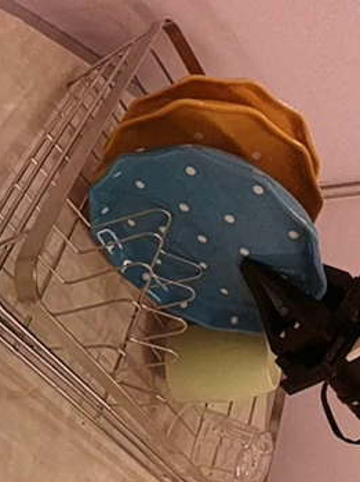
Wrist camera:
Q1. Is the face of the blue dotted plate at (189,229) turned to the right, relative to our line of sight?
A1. no

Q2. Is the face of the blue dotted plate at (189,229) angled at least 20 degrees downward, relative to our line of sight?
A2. yes

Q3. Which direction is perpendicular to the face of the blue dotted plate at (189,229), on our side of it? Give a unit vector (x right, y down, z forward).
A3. (-0.31, 0.69, -0.66)

